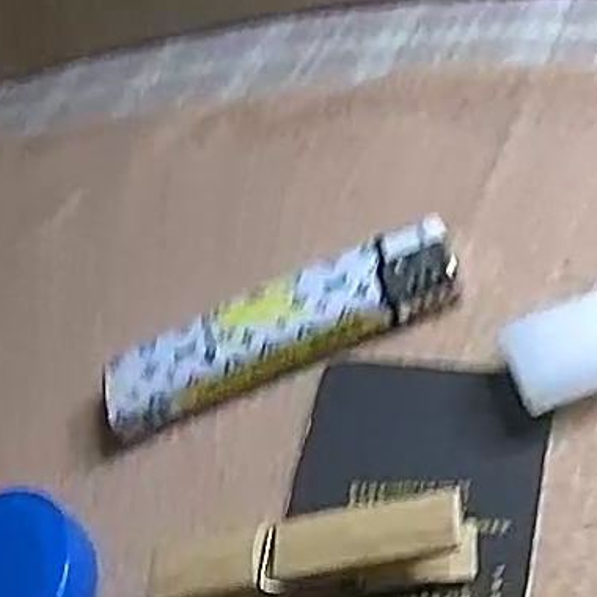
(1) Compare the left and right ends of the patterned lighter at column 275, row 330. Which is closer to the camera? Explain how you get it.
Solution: Ends: left column 95, row 418; right column 460, row 255
Axis, right to left (right, down, forward): x=-0.91, y=0.40, z=0.11
Result: right
